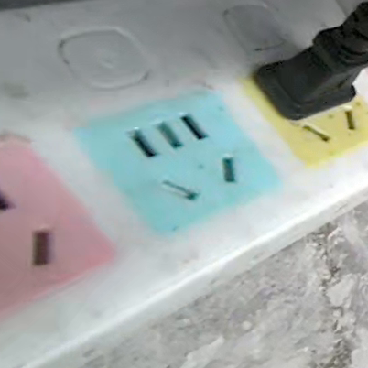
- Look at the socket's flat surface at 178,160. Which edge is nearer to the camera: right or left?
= the left edge
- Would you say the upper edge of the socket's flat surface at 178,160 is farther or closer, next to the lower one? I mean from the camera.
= farther
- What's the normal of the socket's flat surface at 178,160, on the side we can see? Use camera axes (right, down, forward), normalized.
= [0.32, -0.45, -0.84]
